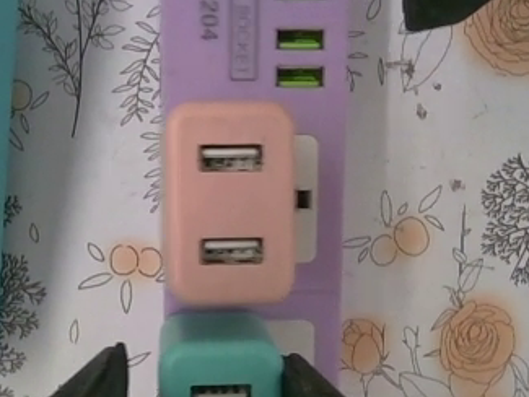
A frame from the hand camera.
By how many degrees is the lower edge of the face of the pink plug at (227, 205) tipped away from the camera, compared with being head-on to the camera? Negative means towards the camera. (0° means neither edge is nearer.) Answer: 1
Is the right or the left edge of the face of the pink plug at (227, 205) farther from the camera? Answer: The right edge.
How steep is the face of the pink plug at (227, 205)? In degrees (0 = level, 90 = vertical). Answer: 3 deg.
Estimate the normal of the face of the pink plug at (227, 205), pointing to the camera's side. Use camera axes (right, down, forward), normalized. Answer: x=0.21, y=0.00, z=-0.98
